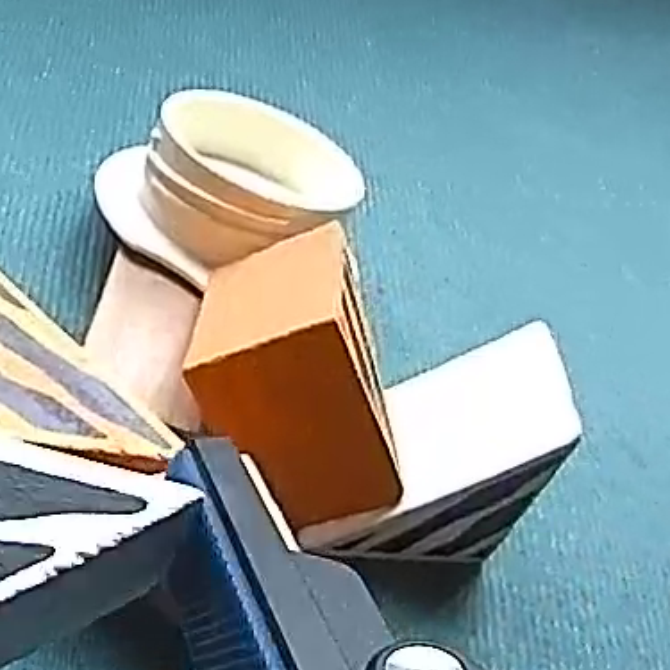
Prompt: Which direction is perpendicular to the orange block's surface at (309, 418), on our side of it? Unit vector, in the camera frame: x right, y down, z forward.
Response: (-0.01, 0.44, -0.90)

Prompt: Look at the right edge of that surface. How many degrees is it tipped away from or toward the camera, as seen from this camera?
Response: 2° toward.

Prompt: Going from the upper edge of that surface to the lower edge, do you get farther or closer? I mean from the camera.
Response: Farther.

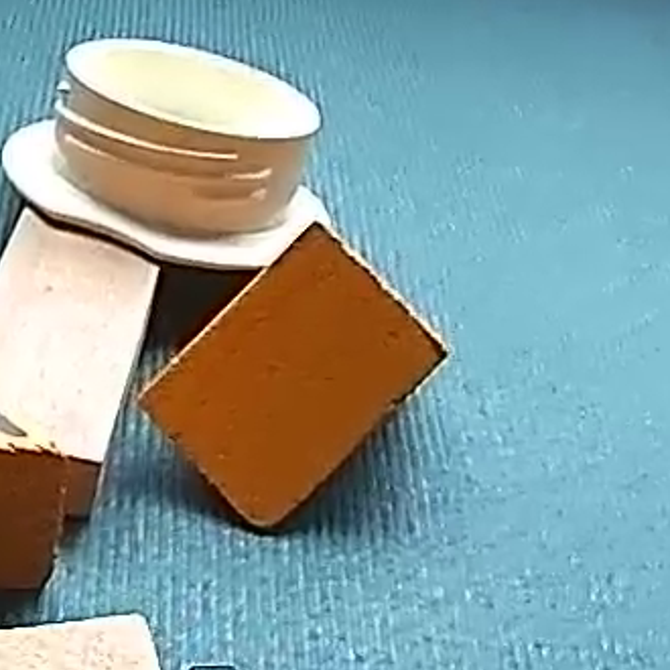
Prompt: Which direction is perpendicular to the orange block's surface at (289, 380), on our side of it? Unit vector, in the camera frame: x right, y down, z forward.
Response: (0.10, 0.02, -1.00)

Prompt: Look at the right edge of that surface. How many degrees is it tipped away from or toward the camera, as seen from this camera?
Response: 3° away.

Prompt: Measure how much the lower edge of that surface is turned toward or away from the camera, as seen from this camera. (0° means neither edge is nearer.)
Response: 3° away.

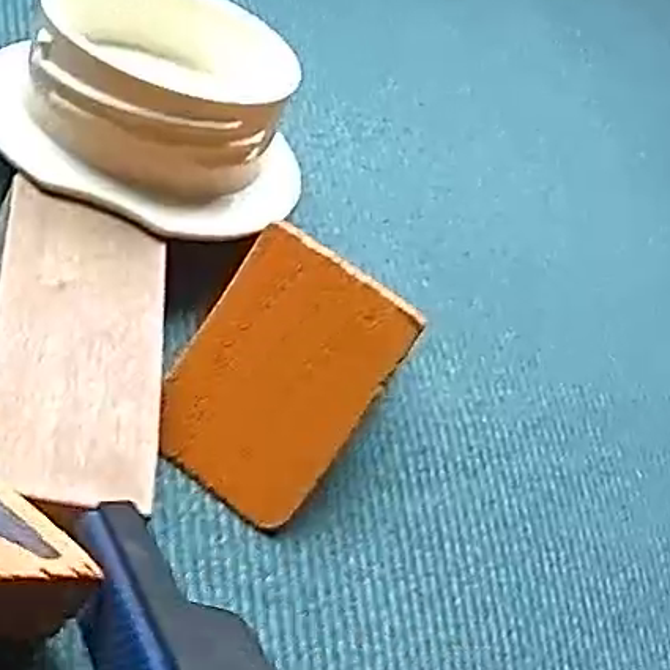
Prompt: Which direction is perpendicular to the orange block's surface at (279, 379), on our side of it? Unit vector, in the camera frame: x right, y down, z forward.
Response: (0.06, 0.04, -1.00)

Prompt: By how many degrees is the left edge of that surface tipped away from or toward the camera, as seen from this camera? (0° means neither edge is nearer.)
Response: 0°.

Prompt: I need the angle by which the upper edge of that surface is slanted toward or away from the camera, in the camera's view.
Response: 5° toward.

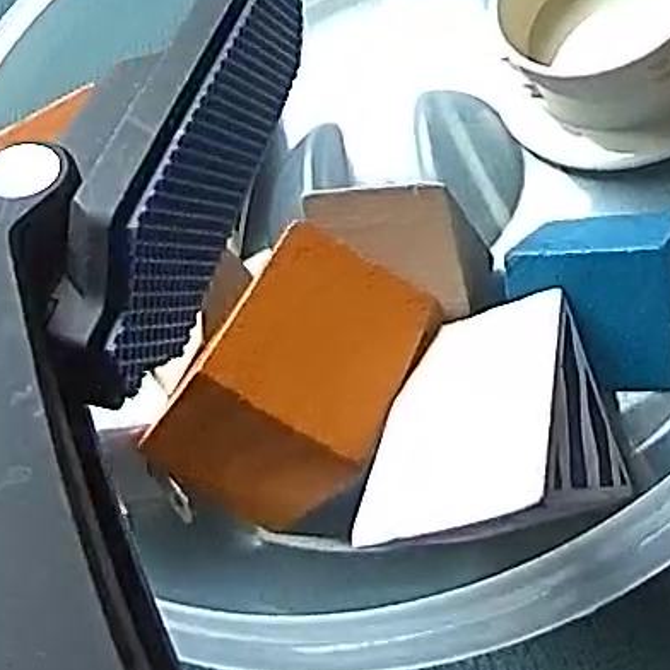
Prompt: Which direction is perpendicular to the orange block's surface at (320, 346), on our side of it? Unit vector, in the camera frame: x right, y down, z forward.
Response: (0.43, -0.38, -0.82)

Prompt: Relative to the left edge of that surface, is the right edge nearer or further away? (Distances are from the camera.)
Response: Further away.

